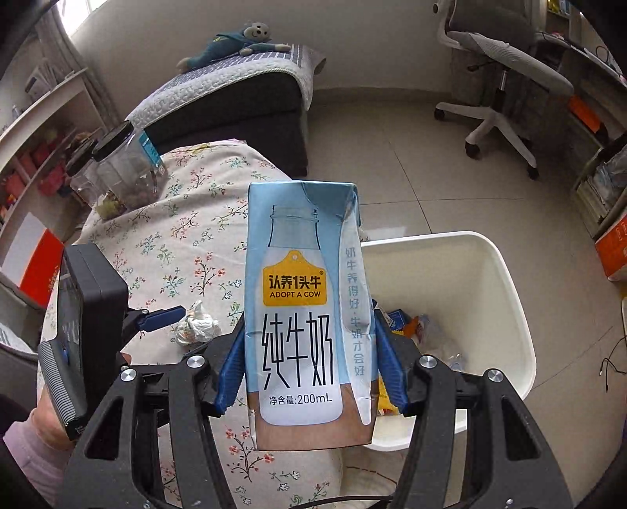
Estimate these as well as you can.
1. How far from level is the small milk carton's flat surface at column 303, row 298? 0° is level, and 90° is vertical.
21 deg.
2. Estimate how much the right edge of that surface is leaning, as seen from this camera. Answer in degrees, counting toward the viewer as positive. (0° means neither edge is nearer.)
-3
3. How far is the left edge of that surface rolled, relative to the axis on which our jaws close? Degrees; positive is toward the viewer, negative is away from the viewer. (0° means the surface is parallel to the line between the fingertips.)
5
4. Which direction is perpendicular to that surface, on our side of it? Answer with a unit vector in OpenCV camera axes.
(0.09, -0.27, -0.96)
